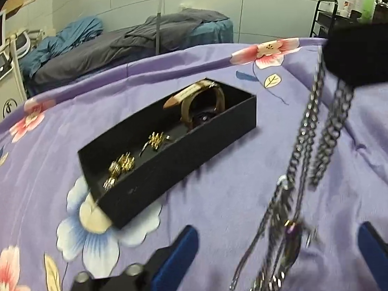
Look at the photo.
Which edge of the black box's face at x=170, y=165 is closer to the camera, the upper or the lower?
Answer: upper
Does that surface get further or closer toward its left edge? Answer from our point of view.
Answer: closer
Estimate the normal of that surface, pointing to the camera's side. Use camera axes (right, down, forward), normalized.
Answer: [0.58, 0.40, -0.71]
